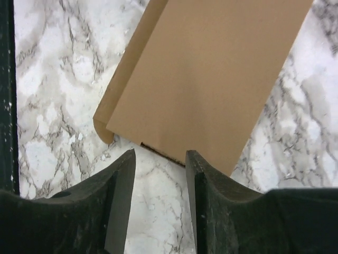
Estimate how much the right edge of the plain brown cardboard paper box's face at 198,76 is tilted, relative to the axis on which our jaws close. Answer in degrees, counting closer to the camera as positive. 8
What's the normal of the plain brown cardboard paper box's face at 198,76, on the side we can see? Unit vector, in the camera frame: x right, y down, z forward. (-0.12, -0.07, -0.99)
